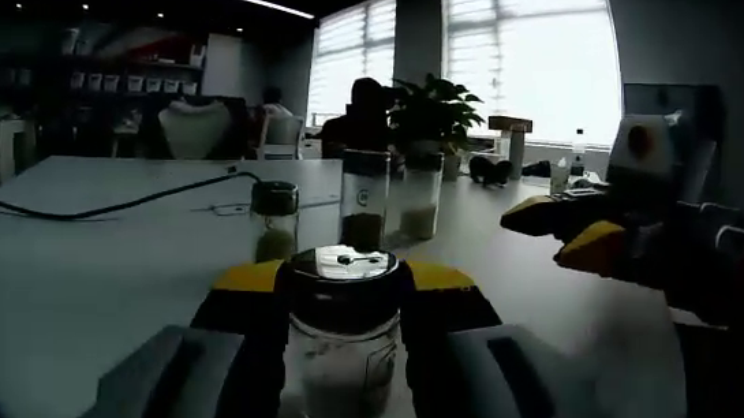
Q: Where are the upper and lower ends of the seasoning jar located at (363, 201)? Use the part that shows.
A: (366, 151) and (360, 250)
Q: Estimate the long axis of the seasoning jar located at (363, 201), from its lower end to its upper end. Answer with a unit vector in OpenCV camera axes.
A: [0.06, -0.97, -0.25]
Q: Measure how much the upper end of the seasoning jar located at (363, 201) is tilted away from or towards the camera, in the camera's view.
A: Towards by 13 deg
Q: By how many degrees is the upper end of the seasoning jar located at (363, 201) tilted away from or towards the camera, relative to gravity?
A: Away by 1 deg
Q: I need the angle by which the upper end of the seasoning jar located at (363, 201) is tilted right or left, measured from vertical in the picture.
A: Right by 3 deg
